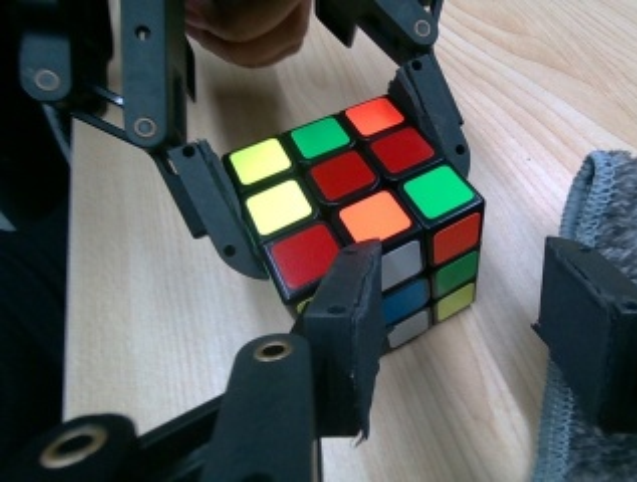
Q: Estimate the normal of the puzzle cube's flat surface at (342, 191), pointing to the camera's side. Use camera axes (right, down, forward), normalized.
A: (-0.18, -0.55, -0.82)
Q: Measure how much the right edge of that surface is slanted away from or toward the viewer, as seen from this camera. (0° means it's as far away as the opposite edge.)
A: 10 deg toward
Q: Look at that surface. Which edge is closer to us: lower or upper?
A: lower
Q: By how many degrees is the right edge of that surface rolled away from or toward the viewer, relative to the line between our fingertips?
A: 1 deg away
